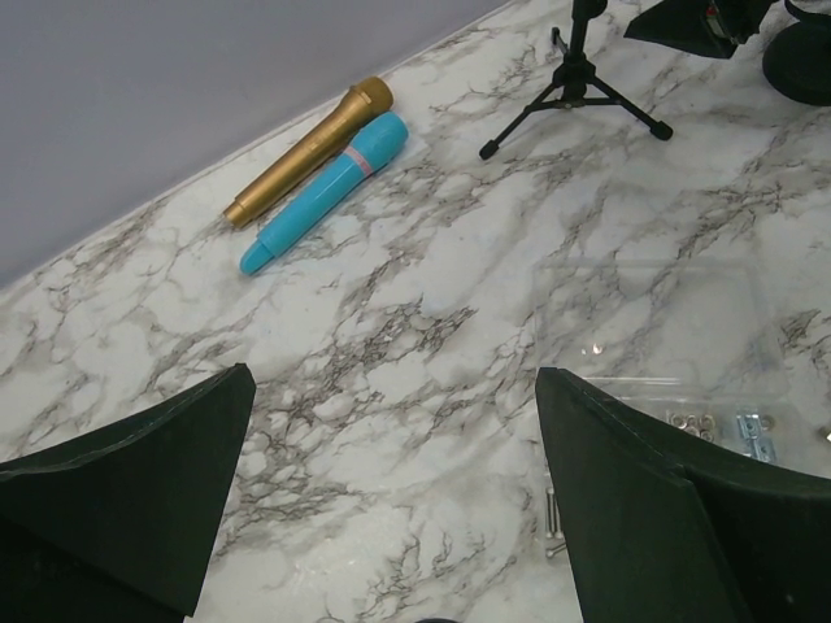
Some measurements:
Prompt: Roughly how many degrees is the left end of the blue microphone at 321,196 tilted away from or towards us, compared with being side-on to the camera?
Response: 6° towards.

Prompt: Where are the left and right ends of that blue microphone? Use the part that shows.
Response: 241,270 and 402,121

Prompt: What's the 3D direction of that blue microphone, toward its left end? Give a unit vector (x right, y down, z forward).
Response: x=-0.72, y=0.69, z=-0.08

